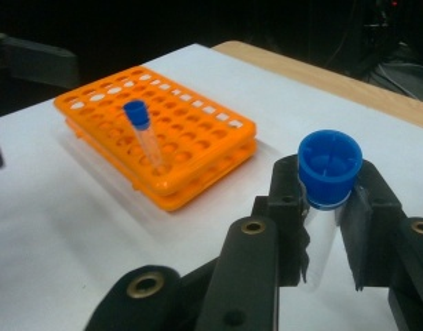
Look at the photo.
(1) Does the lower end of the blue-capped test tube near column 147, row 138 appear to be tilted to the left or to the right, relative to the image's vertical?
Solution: To the right.
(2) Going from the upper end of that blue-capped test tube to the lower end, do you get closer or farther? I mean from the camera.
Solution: Farther.
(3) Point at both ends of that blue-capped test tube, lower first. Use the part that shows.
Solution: column 161, row 174 and column 131, row 100
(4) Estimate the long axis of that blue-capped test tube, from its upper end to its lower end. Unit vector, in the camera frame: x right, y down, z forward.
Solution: (0.13, 0.66, 0.74)
